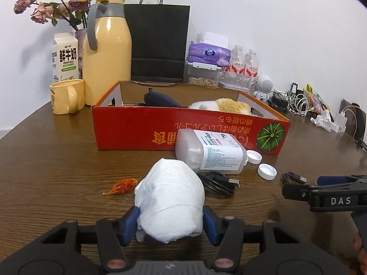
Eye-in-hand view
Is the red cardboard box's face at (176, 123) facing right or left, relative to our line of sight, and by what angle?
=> Right by 8°.
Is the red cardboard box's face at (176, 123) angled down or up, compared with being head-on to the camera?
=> Down.
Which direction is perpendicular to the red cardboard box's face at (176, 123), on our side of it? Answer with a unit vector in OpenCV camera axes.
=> (0.15, 0.50, -0.85)
